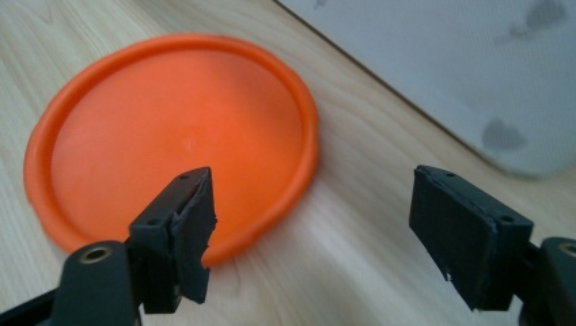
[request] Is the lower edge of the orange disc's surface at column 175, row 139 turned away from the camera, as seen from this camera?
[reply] No
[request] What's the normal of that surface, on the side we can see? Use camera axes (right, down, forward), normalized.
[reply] [-0.04, -0.45, -0.89]
